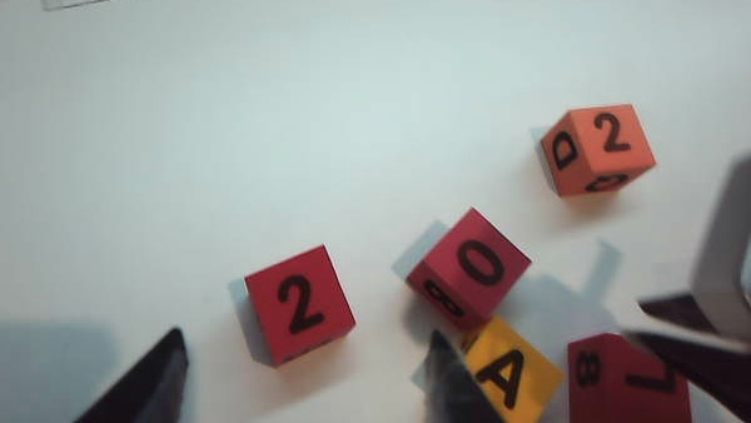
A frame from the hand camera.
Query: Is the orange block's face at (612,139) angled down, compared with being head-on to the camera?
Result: nope
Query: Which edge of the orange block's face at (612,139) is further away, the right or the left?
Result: right
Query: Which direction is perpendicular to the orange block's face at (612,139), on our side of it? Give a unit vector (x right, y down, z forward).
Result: x=0.15, y=-0.31, z=-0.94
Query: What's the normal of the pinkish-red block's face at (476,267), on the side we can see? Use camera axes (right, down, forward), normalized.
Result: x=0.15, y=-0.32, z=-0.93
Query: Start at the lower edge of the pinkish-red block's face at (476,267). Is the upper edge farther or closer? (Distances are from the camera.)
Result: farther
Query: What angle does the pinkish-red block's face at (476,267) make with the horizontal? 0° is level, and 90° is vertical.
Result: 0°
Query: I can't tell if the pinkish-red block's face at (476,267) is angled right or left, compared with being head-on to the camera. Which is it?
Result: right
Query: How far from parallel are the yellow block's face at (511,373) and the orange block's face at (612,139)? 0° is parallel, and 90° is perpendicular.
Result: 1°
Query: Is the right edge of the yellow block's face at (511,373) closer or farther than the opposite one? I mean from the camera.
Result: farther
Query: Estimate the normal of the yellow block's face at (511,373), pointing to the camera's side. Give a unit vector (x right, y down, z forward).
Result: x=0.16, y=-0.32, z=-0.94
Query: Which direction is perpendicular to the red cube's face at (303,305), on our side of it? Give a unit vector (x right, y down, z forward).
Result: x=0.16, y=-0.31, z=-0.94
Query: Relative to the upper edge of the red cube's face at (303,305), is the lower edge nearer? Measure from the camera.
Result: yep
